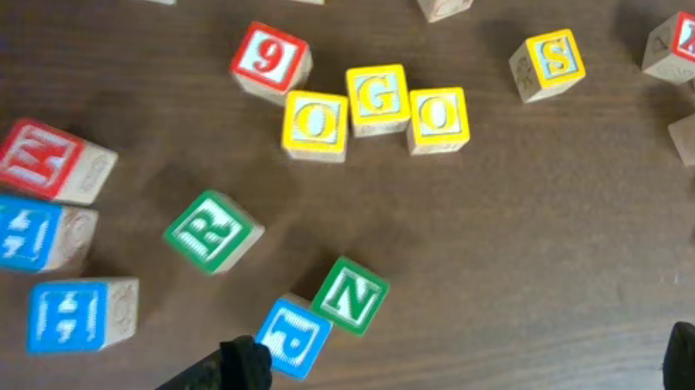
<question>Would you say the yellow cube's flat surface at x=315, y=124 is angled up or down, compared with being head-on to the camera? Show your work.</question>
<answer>Normal (right, down, forward): [-0.03, -0.10, -0.99]
Result: up</answer>
